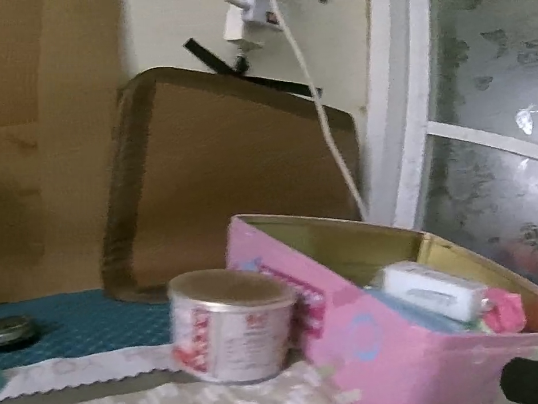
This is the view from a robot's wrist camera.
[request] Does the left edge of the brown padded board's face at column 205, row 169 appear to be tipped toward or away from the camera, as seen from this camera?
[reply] Toward the camera
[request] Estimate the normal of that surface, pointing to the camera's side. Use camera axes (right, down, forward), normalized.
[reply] [0.49, 0.08, -0.87]
